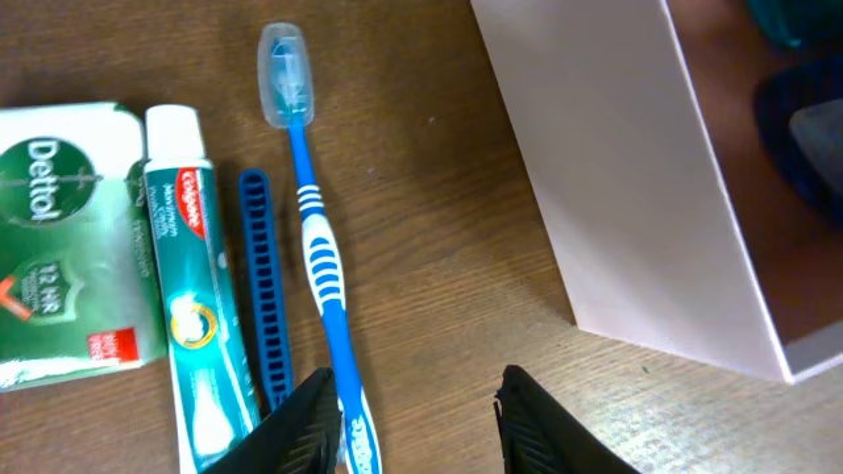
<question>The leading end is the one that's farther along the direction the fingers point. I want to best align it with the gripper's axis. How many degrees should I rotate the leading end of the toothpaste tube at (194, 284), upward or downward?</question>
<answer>Turn it down by 66°</answer>
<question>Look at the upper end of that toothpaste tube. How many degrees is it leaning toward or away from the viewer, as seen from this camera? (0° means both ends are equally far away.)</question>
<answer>Toward by 5°</answer>
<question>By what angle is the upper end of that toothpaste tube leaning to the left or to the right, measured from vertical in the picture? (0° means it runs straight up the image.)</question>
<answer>Left by 8°</answer>
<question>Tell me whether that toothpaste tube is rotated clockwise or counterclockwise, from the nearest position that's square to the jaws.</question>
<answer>CCW</answer>
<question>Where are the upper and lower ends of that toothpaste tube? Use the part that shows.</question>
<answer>(169, 106) and (222, 464)</answer>
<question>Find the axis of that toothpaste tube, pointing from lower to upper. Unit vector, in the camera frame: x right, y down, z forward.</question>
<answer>[-0.12, -0.99, -0.04]</answer>
